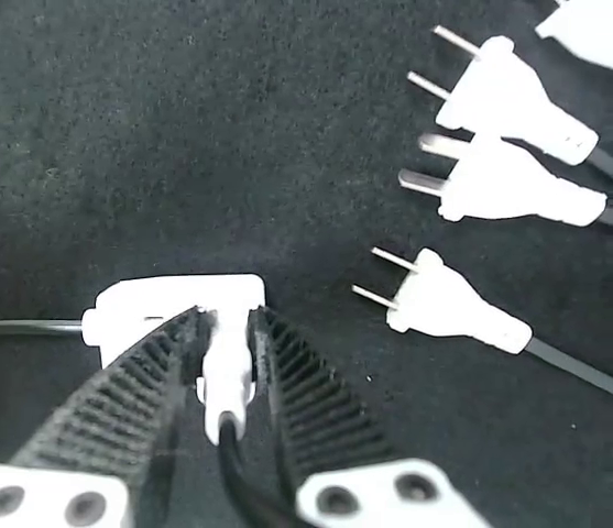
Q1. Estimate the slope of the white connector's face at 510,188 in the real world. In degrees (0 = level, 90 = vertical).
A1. 1 degree

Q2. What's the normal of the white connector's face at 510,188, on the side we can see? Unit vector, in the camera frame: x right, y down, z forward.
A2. x=0.00, y=0.26, z=-0.97

